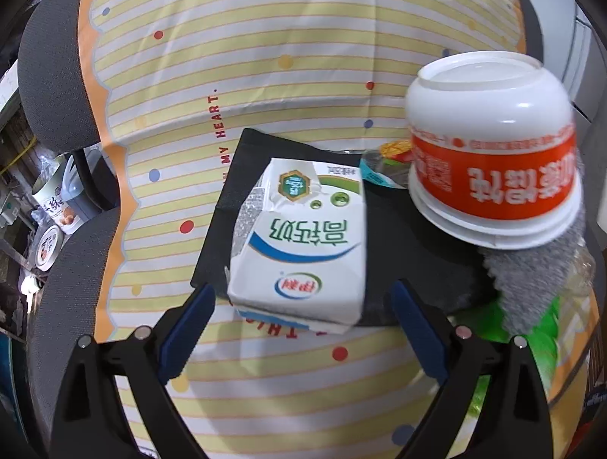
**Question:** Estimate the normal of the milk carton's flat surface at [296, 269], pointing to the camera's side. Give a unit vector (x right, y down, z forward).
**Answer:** (0.03, -0.71, -0.70)

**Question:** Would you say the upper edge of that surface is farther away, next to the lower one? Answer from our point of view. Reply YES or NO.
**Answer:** YES

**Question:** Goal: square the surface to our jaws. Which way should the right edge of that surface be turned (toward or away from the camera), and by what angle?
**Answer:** turn it toward the camera by 1°

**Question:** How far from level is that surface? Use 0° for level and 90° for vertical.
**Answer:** 12°

